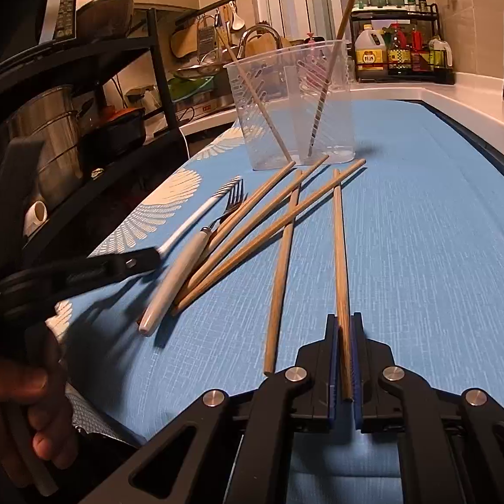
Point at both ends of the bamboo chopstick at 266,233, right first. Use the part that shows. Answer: 366,160 and 174,314
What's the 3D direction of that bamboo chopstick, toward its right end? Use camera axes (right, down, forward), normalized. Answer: [0.71, -0.58, 0.39]
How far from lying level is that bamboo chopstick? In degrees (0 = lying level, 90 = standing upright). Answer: 0 degrees
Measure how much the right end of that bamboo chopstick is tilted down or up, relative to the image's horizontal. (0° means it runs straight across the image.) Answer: 39 degrees up
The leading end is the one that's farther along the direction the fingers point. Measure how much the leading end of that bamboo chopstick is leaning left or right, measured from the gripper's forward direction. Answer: 37 degrees right
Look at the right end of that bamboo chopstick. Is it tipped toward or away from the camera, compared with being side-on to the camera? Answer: Away
